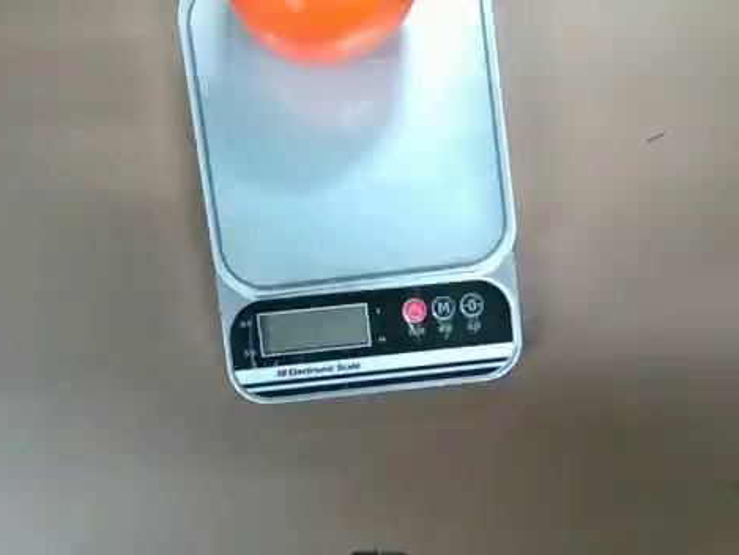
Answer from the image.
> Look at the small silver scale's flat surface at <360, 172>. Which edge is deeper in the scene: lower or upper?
Upper.
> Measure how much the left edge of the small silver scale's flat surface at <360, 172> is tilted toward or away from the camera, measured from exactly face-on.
0 degrees.
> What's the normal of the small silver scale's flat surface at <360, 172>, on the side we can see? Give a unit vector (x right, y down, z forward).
x=0.01, y=-0.10, z=-0.99
